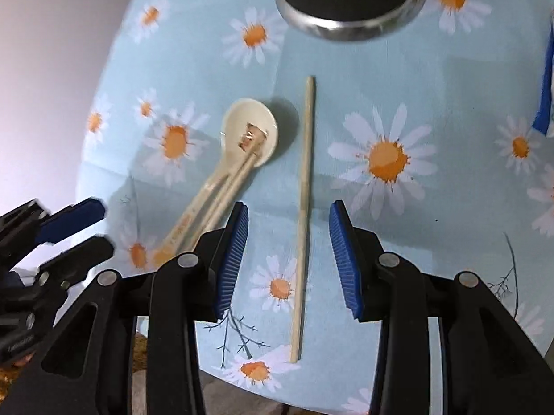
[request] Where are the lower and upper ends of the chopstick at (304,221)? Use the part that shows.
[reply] (294,362) and (309,76)
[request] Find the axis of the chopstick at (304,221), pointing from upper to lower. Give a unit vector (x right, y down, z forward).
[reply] [-0.05, 1.00, 0.06]
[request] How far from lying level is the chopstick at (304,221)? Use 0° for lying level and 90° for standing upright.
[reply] 0°.
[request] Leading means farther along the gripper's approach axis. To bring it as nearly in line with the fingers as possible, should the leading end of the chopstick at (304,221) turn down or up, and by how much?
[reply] Turn it down by 65°.
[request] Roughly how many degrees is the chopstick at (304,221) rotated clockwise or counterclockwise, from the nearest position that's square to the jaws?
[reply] Clockwise by 3°.
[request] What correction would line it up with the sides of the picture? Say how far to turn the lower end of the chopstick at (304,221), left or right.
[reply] Turn it right by 3°.
